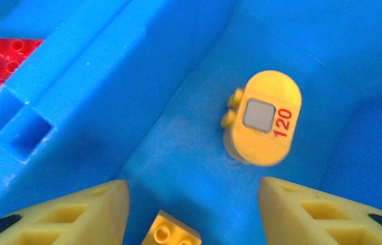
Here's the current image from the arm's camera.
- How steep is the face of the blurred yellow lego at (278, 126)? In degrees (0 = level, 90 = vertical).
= 2°.
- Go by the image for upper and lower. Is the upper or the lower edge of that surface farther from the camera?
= Upper.
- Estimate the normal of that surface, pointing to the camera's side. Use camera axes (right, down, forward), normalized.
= x=0.03, y=-0.14, z=-0.99
